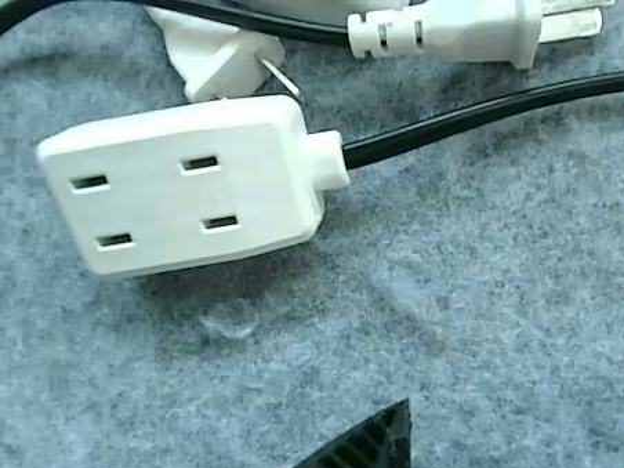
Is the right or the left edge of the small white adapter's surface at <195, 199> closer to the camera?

right

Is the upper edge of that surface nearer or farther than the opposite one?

nearer

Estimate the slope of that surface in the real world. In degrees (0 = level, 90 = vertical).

30°

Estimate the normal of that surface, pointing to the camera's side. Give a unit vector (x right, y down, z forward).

[-0.17, 0.29, -0.94]

